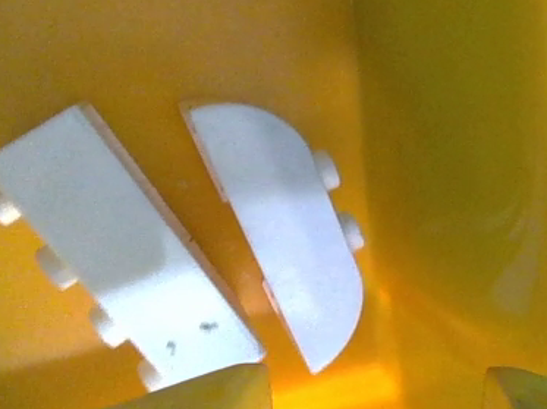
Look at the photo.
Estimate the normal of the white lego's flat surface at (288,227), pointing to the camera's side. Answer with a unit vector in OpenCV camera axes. [0.22, 0.20, -0.95]
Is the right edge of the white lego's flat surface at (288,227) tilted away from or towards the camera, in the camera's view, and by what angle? Away from the camera by 15°.
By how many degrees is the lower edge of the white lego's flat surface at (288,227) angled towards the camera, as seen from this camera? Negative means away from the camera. -14
